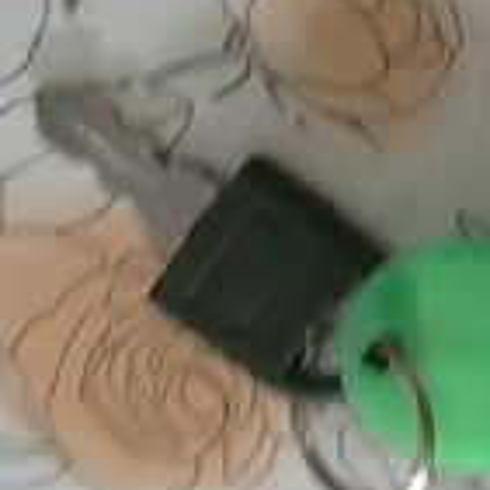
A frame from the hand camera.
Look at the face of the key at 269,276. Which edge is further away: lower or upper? the lower edge
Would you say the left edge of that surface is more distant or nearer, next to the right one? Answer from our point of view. more distant
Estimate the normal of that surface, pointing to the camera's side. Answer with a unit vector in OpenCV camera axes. (-0.26, 0.15, -0.95)
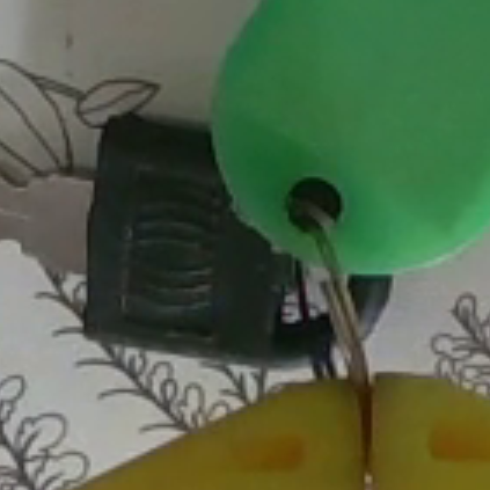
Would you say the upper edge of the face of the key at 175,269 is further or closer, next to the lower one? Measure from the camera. closer
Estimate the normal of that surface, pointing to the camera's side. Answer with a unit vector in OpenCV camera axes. (-0.12, 0.43, -0.89)
